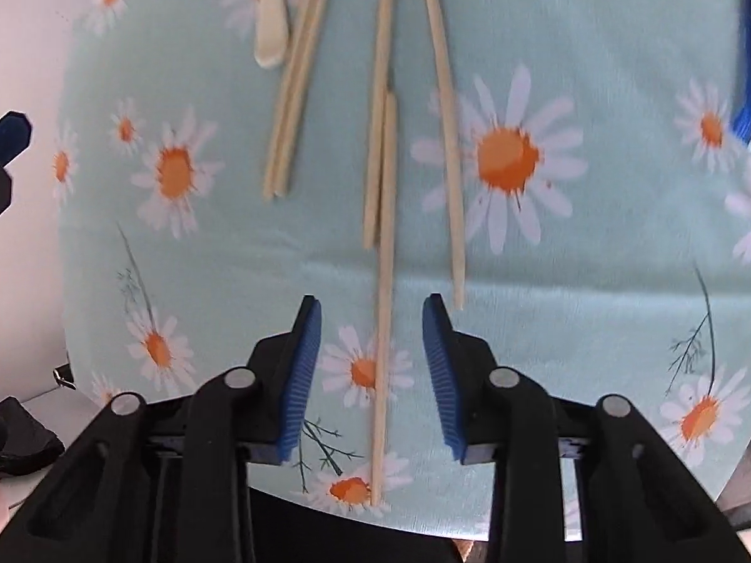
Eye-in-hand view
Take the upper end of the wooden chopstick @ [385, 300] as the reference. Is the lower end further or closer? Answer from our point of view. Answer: Further.
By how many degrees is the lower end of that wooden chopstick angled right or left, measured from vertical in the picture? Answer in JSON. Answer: {"direction": "left", "degrees": 2}
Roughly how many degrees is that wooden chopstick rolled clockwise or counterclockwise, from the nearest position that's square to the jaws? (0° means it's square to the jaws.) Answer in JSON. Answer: {"direction": "clockwise", "degrees": 1}
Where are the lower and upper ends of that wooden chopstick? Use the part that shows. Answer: [375, 505] and [391, 91]
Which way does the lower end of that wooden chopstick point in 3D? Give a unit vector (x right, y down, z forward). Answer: x=-0.03, y=0.97, z=0.25
